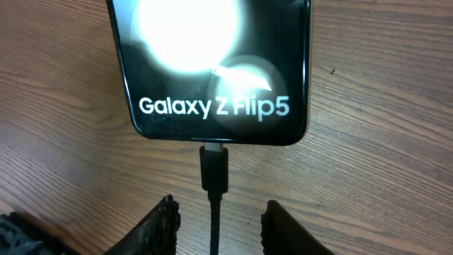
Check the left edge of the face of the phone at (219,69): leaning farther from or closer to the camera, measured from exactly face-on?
farther
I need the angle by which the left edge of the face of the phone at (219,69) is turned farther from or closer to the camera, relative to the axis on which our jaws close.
farther by 13°
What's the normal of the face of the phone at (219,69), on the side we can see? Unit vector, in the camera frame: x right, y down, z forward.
(-0.23, 0.31, -0.92)
